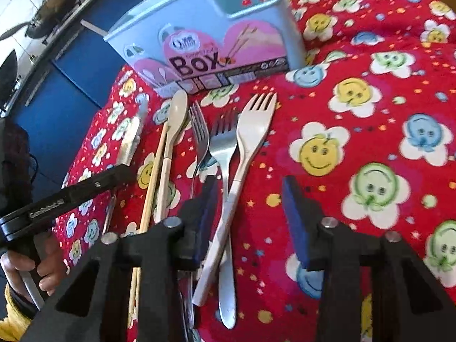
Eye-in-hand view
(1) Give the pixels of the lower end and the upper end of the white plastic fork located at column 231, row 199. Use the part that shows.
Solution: column 199, row 306 and column 263, row 89
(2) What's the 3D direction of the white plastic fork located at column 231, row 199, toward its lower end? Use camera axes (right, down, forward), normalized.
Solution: (-0.29, 0.92, -0.27)
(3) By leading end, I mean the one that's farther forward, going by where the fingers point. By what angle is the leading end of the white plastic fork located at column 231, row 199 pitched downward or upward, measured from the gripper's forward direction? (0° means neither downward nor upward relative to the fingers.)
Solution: upward by 46°
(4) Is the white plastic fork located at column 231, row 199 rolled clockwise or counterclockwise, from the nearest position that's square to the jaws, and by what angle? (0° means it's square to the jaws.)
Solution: clockwise by 20°
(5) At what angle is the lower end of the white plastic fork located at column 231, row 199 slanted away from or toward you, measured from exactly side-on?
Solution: toward me by 12°
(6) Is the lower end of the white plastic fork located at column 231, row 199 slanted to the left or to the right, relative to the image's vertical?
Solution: to the left
